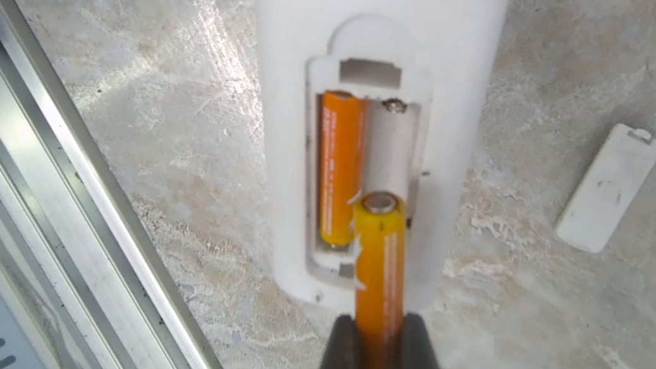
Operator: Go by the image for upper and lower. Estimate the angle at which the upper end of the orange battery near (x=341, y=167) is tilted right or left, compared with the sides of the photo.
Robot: 4° right.
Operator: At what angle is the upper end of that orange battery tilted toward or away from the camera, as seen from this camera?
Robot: 42° toward the camera.
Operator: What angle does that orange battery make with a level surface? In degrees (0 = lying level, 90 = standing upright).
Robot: 23°.
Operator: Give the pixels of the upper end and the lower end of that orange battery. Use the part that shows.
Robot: (x=345, y=92) and (x=336, y=246)
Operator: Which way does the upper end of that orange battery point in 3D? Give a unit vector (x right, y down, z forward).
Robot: (0.03, -0.74, -0.68)
